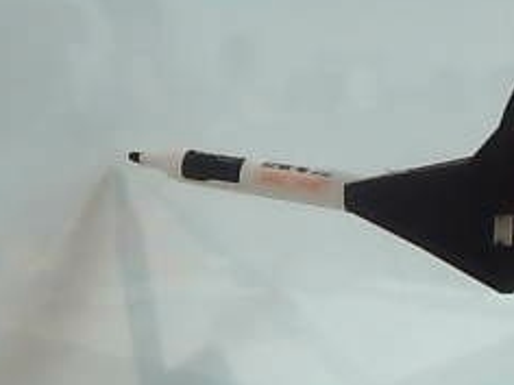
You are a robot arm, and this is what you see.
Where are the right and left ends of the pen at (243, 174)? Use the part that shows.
(353, 194) and (129, 154)
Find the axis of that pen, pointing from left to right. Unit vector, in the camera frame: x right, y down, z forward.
[0.70, 0.12, -0.71]
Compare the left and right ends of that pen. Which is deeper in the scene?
the left end
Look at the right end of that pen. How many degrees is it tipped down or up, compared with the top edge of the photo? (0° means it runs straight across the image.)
down by 10°
